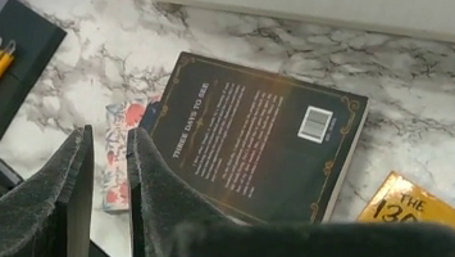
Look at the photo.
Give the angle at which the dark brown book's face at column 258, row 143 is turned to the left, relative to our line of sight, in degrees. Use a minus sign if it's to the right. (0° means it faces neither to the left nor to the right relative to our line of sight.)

21

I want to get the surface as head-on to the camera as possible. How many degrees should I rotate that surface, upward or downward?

Turn it down by 17°.

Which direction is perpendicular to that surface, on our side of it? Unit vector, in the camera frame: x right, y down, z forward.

(-0.39, -0.29, -0.87)

